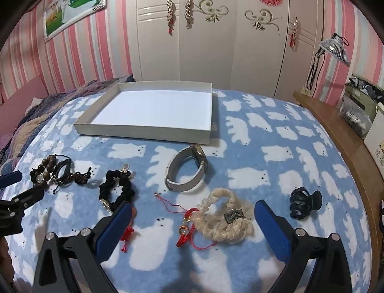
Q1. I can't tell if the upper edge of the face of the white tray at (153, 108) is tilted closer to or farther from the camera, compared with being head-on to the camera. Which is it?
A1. farther

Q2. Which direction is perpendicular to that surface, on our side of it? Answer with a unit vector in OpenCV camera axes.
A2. (0.02, -0.70, -0.71)

